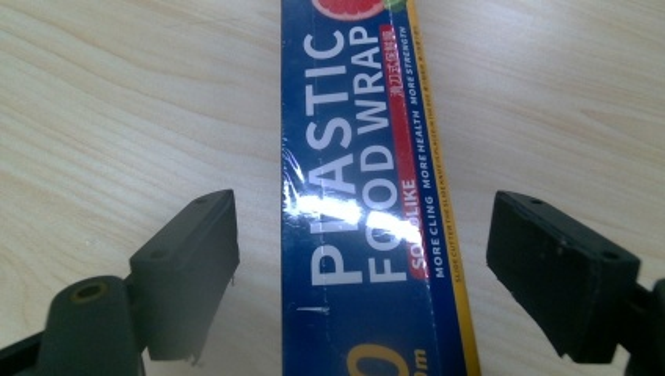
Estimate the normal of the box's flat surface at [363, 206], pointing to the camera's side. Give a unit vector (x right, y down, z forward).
(-0.05, -0.32, -0.95)
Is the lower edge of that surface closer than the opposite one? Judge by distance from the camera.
Yes
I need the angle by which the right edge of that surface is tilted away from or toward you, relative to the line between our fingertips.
3 degrees toward me
